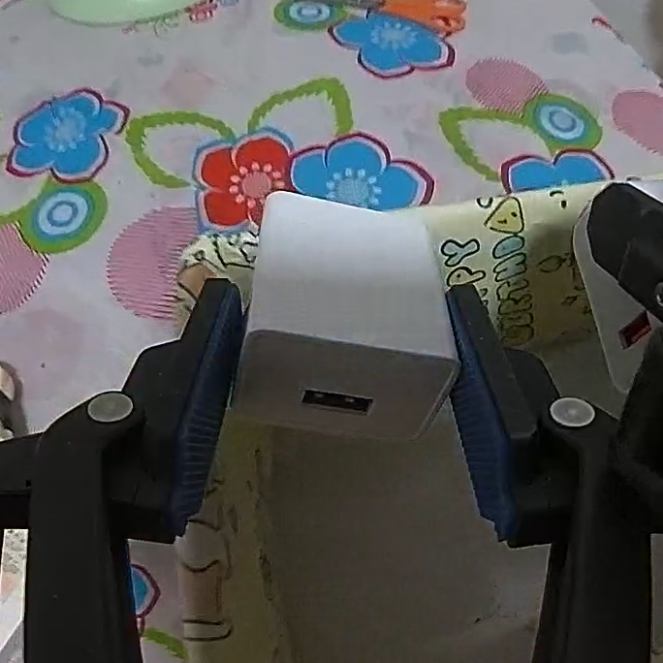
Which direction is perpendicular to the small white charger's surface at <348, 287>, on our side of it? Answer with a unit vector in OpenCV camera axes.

(0.20, -0.69, -0.70)

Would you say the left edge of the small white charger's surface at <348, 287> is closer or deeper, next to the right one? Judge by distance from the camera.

Closer.

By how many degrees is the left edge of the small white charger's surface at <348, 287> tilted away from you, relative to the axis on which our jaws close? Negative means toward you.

-11

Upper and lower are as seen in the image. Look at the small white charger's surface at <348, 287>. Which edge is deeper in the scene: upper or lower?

Upper.

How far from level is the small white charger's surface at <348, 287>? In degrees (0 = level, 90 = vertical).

20 degrees.

